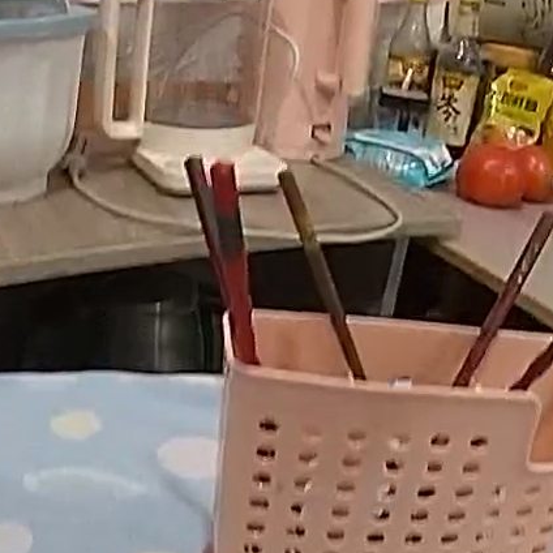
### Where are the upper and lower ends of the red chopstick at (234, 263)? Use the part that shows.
(221, 160) and (247, 365)

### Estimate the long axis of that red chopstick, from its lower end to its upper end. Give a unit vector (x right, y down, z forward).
[-0.06, -0.76, -0.64]

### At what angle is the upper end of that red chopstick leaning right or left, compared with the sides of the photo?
7° left

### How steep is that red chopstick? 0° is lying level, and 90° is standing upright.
70°

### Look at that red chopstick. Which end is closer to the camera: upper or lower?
The upper end

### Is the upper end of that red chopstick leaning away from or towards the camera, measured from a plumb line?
Towards the camera

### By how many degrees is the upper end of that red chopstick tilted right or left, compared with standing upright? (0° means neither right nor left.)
11° left

